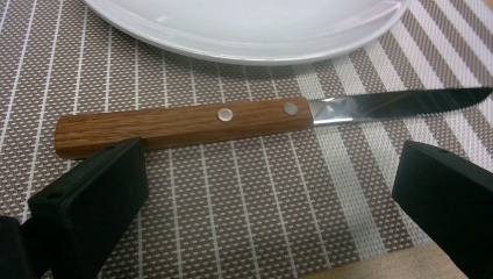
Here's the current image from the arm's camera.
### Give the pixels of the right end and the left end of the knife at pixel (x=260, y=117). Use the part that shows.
(x=492, y=96) and (x=53, y=136)

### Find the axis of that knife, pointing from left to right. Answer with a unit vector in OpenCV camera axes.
(0.96, -0.11, 0.25)

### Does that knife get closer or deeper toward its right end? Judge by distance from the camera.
deeper

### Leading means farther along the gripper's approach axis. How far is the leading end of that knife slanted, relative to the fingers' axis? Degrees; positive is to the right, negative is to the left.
74

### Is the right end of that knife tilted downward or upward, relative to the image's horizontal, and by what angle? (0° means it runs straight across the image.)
upward by 5 degrees

